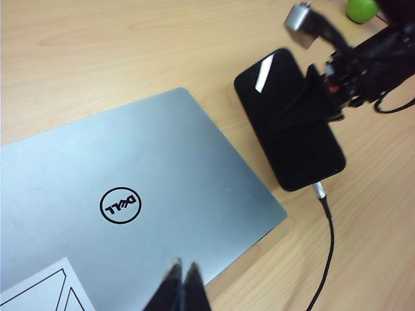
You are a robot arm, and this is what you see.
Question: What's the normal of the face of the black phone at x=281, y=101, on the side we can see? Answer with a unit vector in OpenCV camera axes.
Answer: [-0.56, -0.06, -0.82]

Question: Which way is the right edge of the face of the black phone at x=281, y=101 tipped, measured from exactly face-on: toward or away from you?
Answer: Toward

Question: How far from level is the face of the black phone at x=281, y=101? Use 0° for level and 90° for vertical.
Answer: 58 degrees

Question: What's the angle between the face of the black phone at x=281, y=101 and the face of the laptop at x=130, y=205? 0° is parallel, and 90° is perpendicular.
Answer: 58 degrees

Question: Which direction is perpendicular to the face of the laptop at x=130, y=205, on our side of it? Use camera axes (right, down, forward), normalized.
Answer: [0.30, -0.52, -0.80]

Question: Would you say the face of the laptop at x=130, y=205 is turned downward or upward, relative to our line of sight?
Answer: Up

